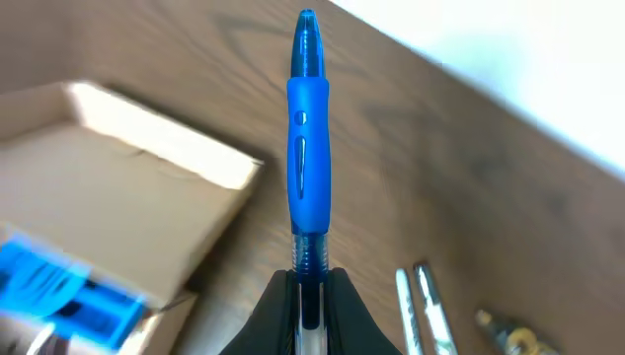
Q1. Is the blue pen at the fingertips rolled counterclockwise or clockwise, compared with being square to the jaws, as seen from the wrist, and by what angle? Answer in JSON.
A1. {"direction": "counterclockwise", "degrees": 1}

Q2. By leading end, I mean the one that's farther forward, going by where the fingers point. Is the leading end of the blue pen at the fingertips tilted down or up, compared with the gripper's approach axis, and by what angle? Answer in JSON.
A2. {"direction": "up", "degrees": 71}

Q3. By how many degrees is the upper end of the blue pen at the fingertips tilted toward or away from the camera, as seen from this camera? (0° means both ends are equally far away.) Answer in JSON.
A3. {"direction": "toward", "degrees": 8}

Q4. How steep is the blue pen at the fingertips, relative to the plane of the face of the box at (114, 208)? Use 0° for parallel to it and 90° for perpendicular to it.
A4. 55°

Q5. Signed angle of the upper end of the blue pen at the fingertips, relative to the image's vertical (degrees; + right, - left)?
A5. -1

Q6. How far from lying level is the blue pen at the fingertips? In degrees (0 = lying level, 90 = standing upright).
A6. 19°

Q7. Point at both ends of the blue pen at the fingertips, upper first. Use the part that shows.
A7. (308, 9) and (312, 353)

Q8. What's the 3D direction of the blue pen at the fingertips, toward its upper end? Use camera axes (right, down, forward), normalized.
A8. x=-0.01, y=-1.00, z=-0.10

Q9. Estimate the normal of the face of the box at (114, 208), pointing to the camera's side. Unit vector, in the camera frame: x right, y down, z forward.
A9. x=0.33, y=-0.77, z=-0.55

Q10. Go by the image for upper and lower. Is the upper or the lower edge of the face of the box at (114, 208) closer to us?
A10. the lower edge

